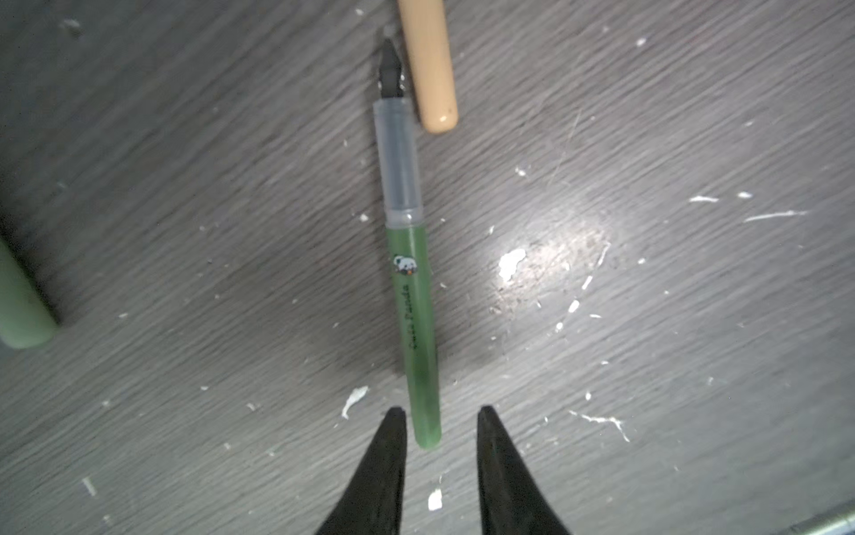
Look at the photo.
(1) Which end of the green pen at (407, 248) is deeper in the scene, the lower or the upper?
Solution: lower
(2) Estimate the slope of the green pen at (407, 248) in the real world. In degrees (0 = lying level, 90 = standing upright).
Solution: 3°
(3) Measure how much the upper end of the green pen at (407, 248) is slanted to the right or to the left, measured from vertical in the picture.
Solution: left by 6°
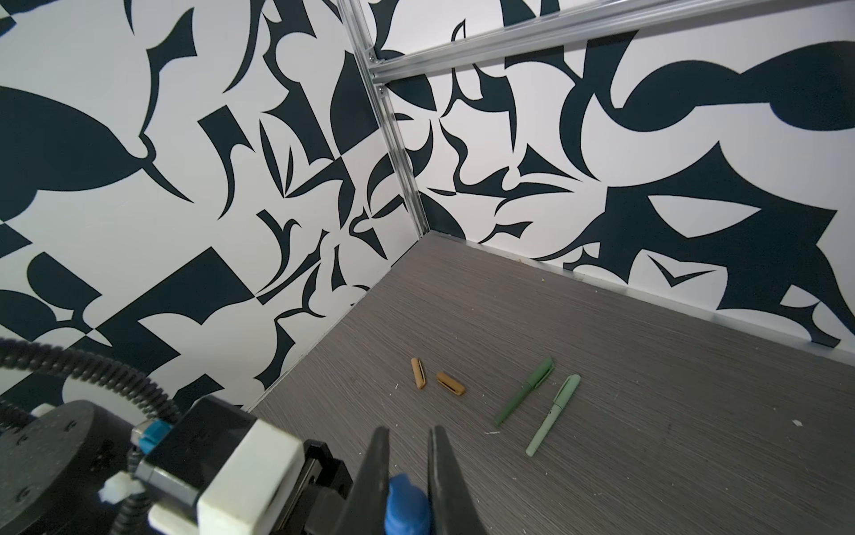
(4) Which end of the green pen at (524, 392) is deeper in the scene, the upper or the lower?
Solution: upper
